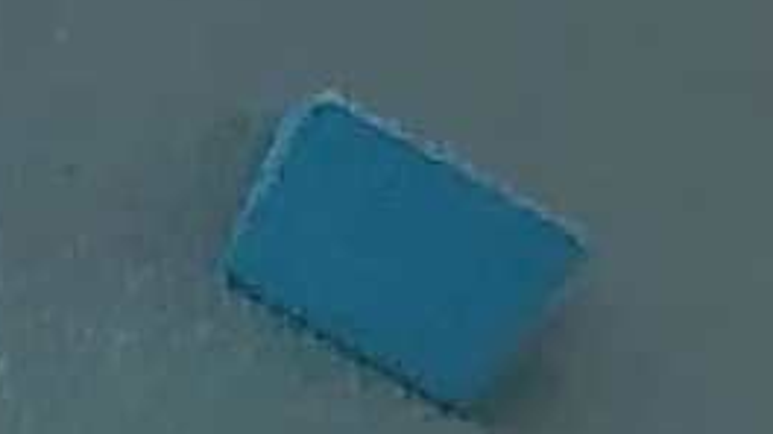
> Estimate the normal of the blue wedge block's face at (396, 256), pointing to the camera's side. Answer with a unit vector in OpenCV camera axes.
(-0.19, 0.61, -0.77)
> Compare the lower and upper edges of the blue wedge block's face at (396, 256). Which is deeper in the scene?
the lower edge
